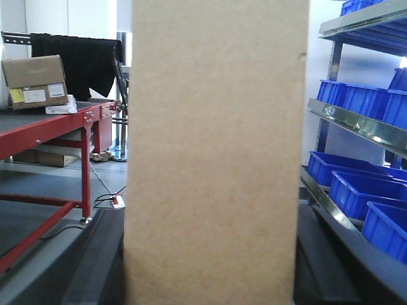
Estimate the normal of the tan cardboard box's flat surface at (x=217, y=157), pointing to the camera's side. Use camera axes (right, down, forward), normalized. x=-0.01, y=0.08, z=-1.00
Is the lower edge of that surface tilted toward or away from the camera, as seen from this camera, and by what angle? Away by 5°
